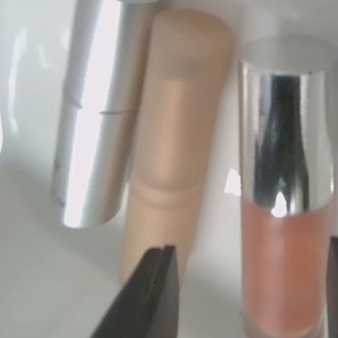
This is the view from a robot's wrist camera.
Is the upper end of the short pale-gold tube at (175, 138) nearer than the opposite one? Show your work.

Ends: upper (202, 12); lower (144, 284)
Axis, lower to upper (right, down, forward): (0.18, -0.78, -0.60)
Result: yes

